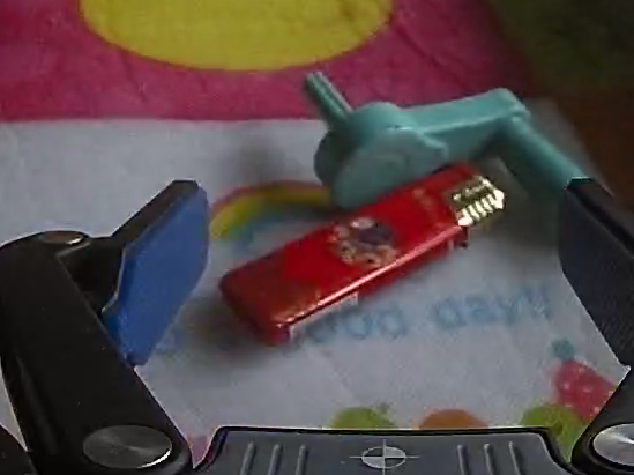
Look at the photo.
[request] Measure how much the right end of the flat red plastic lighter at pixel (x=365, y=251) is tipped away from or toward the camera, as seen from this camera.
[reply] away from the camera by 30 deg
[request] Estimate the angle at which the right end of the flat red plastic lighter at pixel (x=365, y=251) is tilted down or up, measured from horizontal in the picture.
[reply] up by 27 deg
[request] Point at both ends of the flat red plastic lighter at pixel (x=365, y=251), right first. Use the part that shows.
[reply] (x=496, y=182) and (x=233, y=315)
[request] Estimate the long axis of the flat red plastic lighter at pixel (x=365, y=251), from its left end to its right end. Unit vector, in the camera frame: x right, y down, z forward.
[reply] x=0.81, y=-0.39, z=0.45
